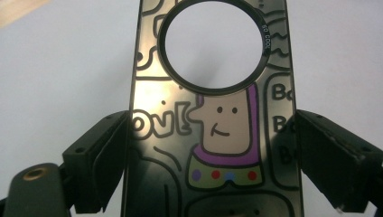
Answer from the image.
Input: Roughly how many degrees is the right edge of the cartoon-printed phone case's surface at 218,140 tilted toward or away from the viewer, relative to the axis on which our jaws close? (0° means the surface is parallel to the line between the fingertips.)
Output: 0 degrees
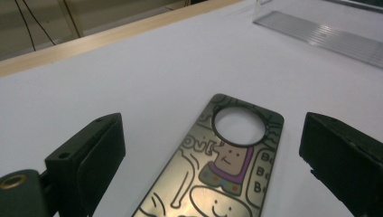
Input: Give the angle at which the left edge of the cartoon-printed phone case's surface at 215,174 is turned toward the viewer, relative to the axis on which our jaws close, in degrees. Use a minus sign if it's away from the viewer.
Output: 1
